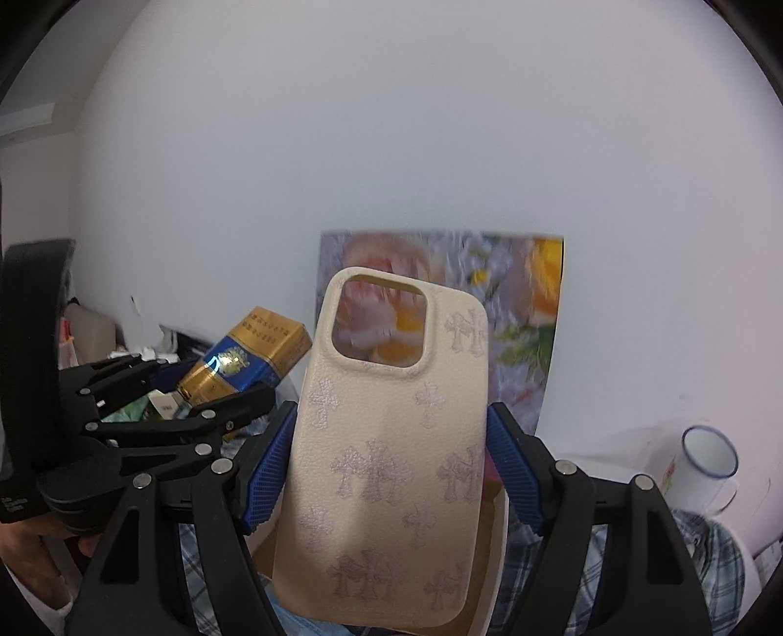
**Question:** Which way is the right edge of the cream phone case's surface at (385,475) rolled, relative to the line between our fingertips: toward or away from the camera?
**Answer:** Away from the camera

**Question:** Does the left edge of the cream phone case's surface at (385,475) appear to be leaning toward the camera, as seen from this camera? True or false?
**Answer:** True

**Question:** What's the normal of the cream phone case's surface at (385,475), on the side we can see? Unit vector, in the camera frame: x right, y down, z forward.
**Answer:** [0.17, -0.50, -0.85]

